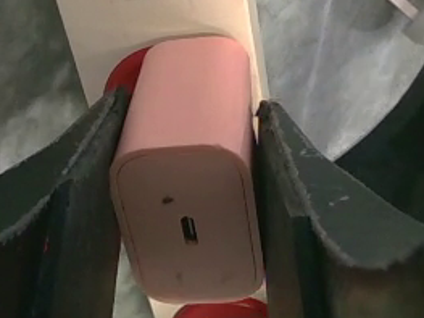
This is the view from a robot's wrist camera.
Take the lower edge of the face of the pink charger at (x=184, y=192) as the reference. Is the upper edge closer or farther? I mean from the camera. closer
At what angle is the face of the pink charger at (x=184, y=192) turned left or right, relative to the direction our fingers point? 1° right
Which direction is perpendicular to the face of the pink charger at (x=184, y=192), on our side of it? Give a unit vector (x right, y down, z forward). x=-0.01, y=0.59, z=-0.80
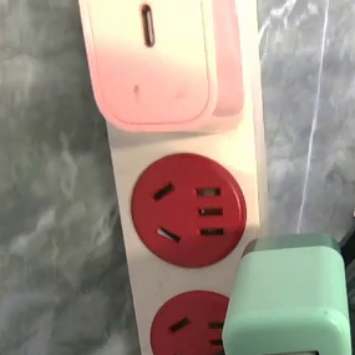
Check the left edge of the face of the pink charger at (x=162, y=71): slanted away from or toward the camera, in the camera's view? away
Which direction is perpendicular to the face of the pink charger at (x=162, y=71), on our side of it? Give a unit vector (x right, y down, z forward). x=-0.31, y=0.04, z=-0.95
